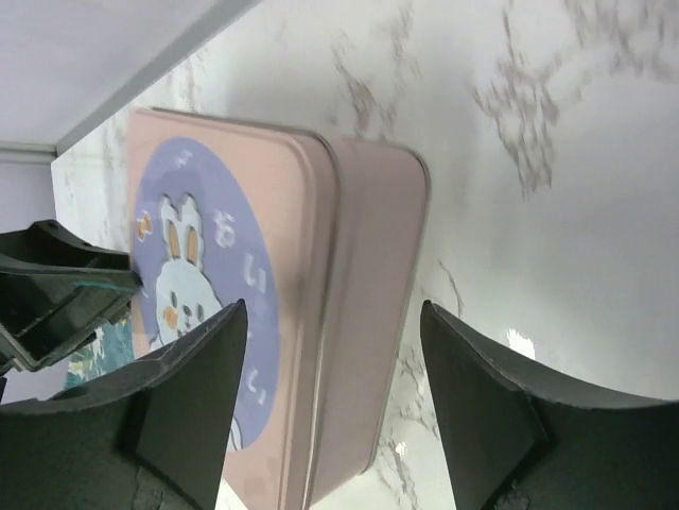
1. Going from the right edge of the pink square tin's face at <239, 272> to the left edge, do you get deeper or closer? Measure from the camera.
Deeper
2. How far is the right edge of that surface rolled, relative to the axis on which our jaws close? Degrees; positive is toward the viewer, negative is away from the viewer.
45
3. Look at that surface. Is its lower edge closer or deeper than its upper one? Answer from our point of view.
Deeper
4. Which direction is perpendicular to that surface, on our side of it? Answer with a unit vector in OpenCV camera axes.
[-0.71, 0.14, -0.69]
